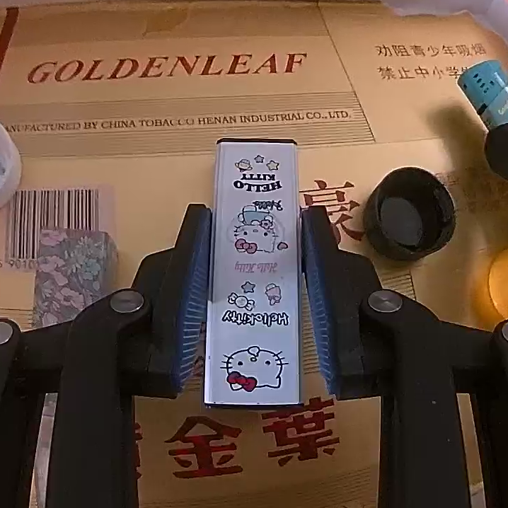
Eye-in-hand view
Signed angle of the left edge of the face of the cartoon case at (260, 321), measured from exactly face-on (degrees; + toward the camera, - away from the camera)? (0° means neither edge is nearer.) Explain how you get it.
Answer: Normal (right, down, forward): [-0.03, -0.23, -0.97]
Result: -1
